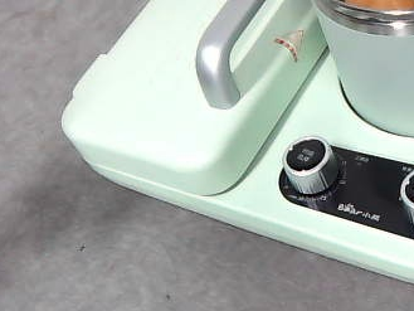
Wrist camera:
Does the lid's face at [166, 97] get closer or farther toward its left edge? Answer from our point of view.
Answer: farther
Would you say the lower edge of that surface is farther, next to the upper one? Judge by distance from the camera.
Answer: no
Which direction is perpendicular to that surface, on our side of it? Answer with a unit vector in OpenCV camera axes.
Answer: x=-0.42, y=-0.61, z=-0.67
